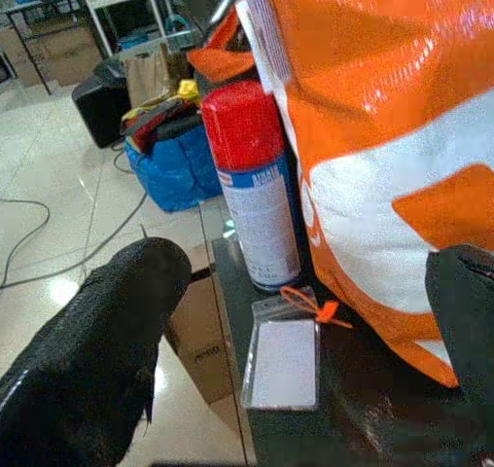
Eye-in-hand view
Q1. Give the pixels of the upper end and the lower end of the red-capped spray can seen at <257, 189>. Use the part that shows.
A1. <232, 83> and <281, 289>

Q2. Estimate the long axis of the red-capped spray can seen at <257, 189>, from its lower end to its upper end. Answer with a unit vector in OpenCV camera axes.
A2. [-0.21, -0.77, -0.60]

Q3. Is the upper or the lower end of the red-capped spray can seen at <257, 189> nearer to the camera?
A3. the upper end

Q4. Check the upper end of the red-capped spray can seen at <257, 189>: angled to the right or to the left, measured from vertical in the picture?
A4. to the left

